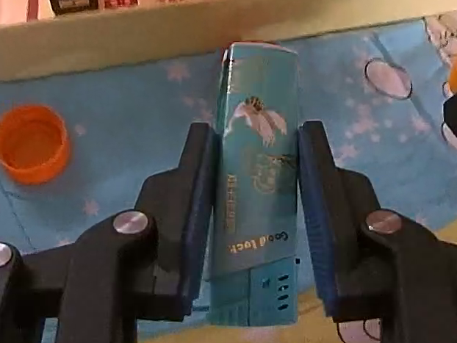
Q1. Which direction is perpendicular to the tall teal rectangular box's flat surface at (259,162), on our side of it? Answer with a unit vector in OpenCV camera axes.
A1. [0.10, -0.29, -0.95]

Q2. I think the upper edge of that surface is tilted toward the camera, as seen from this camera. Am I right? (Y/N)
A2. N

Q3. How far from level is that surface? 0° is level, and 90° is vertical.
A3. 11°

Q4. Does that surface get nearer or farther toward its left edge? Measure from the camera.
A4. Nearer

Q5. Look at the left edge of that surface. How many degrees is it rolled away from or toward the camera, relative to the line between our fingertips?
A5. 8° toward the camera

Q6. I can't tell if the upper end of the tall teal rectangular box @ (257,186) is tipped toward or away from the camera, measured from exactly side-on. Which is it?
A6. Away from the camera

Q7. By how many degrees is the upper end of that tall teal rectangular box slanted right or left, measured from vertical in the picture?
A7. 2° right

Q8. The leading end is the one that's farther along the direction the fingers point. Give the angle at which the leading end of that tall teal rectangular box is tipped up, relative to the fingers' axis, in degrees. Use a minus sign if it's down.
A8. 38

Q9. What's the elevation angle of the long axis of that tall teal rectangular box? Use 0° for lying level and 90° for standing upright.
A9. 12°

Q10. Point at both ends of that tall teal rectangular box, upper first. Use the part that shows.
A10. (262,42) and (252,327)

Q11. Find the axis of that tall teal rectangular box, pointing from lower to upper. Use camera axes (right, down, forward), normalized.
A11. [0.06, -0.96, 0.29]

